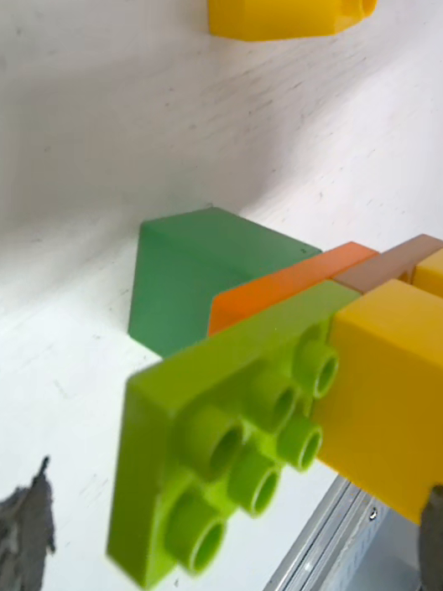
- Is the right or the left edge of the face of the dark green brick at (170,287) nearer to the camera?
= right
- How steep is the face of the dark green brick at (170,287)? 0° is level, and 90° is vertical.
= 81 degrees
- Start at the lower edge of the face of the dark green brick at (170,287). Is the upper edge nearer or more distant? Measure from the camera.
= nearer
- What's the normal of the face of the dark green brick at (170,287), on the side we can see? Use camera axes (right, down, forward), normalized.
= x=-0.49, y=0.29, z=-0.82
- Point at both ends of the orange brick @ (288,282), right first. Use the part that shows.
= (373,246) and (203,319)
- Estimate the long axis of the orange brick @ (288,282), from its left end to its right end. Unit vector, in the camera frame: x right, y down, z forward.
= x=0.75, y=-0.28, z=0.60
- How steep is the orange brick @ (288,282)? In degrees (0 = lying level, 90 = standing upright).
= 9 degrees
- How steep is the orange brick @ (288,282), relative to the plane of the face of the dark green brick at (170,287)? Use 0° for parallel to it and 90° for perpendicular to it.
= 71 degrees
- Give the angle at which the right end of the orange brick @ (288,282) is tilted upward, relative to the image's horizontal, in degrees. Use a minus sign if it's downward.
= 23
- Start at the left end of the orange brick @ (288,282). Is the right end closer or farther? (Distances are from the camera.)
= farther
